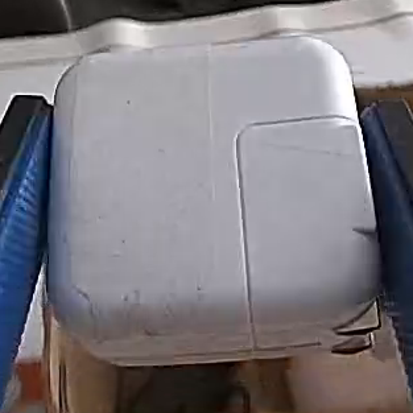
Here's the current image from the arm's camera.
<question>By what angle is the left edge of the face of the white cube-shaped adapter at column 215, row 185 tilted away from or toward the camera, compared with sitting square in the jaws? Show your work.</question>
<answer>Normal (right, down, forward): [-0.10, -0.39, -0.92]
Line between the fingertips: [1.00, 0.00, 0.01]
Result: 7° away</answer>
